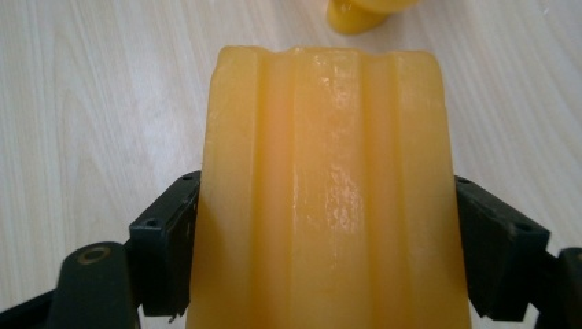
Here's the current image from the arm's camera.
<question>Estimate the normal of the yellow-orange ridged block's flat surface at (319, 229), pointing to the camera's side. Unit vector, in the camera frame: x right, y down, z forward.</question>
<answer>[-0.02, -0.16, -0.99]</answer>
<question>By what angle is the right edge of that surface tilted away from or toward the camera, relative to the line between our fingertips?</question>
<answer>2° toward</answer>
